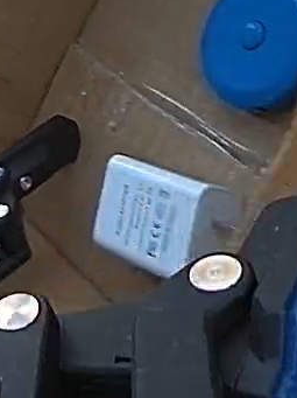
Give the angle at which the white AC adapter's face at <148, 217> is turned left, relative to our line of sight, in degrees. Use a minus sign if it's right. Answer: 44
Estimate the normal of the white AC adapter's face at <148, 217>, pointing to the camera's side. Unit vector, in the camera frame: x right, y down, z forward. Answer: x=-0.69, y=-0.14, z=-0.71
